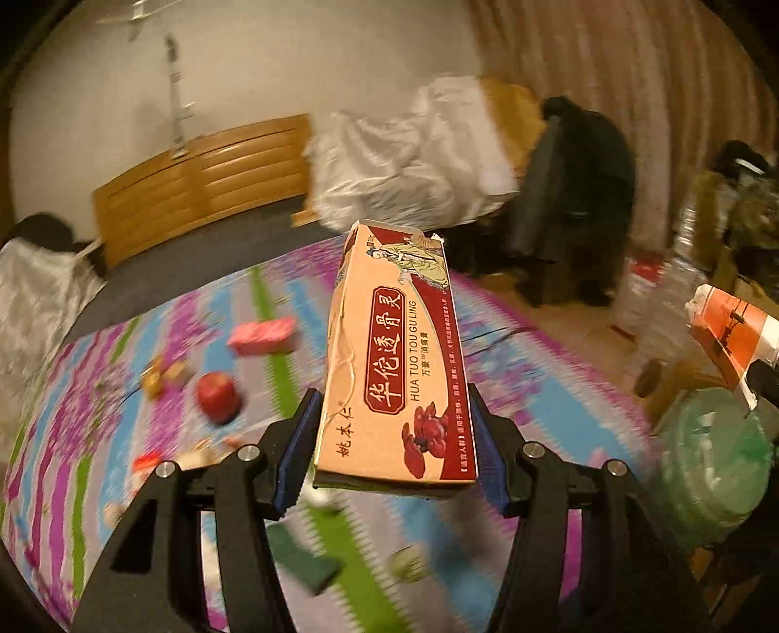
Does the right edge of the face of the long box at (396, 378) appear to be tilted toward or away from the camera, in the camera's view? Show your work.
Normal (right, down, forward): (0.19, -0.66, -0.72)
Result: Away from the camera

